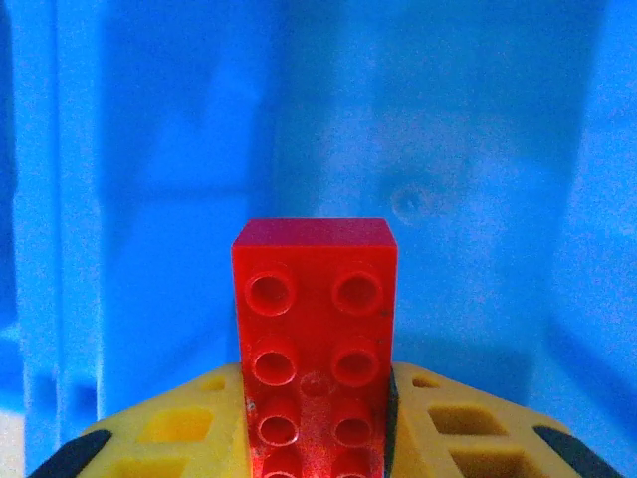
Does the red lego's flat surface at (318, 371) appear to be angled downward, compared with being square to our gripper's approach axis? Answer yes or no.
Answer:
No.
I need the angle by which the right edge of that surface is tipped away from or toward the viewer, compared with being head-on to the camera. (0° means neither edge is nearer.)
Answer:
Toward by 1°.
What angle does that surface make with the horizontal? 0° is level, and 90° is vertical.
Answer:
12°.
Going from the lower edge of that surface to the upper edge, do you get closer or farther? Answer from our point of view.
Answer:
Closer.
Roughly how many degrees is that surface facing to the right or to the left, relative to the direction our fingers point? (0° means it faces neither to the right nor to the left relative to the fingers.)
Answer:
Left by 1°.
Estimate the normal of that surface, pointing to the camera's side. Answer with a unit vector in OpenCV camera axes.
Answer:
(-0.02, 0.25, -0.97)
